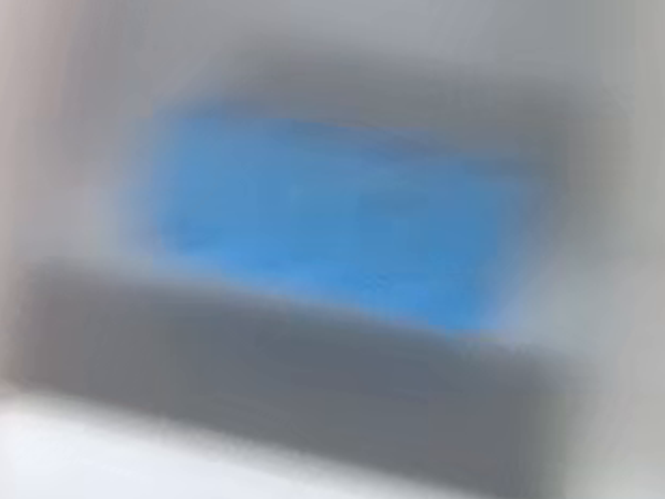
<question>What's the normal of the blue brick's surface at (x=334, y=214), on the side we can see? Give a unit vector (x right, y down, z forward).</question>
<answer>(0.00, -0.23, -0.97)</answer>
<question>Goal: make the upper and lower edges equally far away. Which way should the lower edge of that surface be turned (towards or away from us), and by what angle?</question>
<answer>turn it away from us by 14°</answer>
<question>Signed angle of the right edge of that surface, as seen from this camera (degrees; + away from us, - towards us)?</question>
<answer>0</answer>
